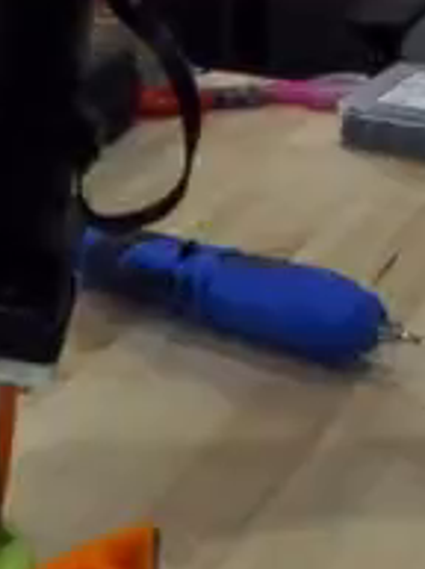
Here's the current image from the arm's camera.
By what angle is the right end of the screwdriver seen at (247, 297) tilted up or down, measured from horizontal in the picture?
Down by 15°.
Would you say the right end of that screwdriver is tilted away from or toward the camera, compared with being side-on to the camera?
Toward.
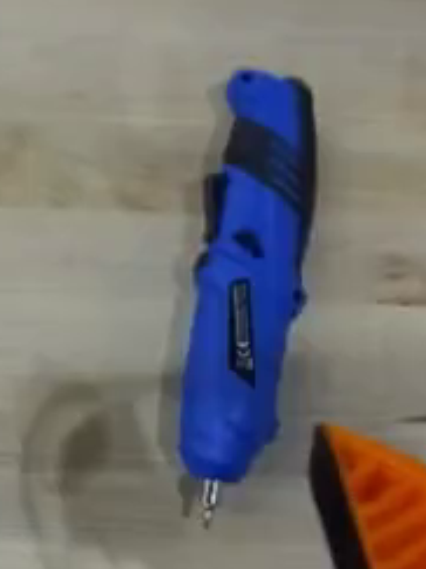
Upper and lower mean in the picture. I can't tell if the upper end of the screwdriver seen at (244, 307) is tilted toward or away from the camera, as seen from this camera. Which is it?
Away.
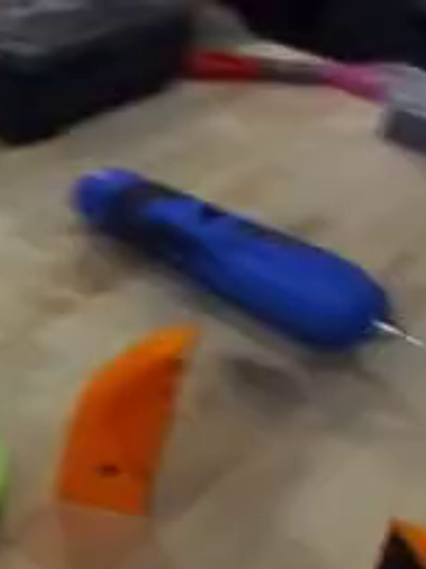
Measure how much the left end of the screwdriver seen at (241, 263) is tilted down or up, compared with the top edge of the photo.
Up by 26°.
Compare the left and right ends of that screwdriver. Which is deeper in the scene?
Left.
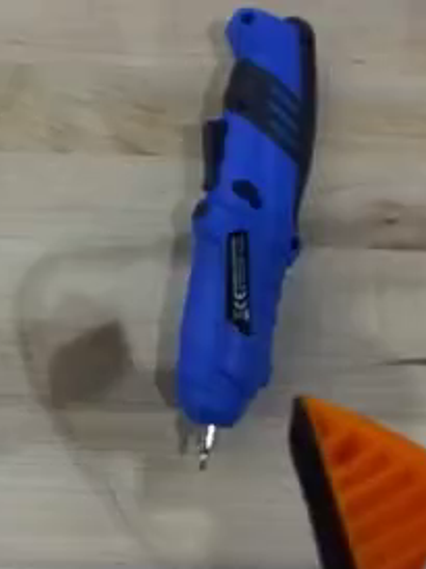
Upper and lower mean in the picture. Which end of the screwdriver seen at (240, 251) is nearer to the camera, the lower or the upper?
Lower.
